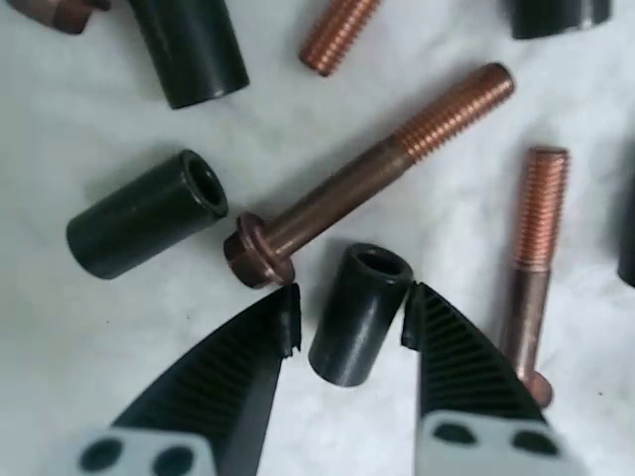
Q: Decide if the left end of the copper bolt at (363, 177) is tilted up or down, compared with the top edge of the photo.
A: down
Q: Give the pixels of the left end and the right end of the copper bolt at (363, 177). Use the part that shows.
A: (232, 271) and (509, 72)
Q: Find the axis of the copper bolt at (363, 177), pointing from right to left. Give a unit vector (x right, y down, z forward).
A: x=-0.80, y=0.57, z=0.18
